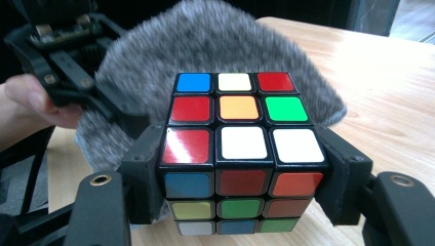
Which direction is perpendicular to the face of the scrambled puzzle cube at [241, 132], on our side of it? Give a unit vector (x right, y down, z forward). [0.04, -0.66, -0.75]
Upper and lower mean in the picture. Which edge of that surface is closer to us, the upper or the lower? The lower edge
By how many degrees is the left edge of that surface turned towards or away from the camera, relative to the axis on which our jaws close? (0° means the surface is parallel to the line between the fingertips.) Towards the camera by 2°
